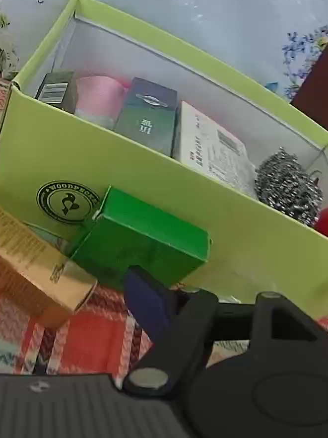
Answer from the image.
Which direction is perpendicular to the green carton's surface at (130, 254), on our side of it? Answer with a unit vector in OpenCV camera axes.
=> x=-0.05, y=0.74, z=-0.67
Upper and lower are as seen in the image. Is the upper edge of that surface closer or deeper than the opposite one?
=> closer
